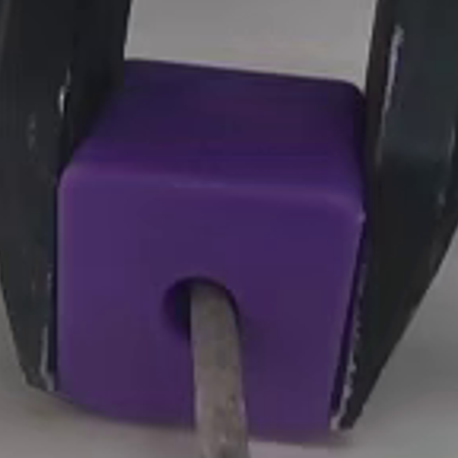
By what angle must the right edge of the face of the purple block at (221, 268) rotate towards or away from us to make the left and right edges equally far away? Turn it away from us by 6°.
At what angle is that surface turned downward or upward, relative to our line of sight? Down by 25°.
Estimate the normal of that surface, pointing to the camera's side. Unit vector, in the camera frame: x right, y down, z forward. x=-0.09, y=0.39, z=-0.92
